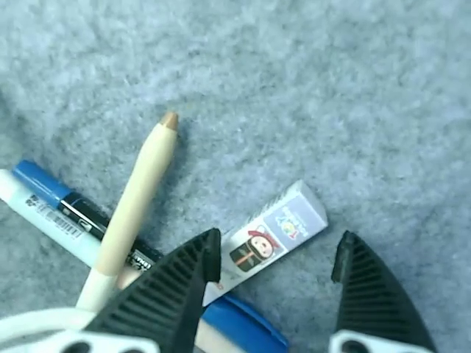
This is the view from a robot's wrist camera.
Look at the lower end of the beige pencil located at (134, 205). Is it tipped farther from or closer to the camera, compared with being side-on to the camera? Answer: farther
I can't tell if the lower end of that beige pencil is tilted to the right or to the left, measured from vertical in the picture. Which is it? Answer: left
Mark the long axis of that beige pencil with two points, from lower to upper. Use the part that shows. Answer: (88, 310) and (174, 113)
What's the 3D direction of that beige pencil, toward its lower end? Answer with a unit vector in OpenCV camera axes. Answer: (-0.44, 0.87, 0.22)
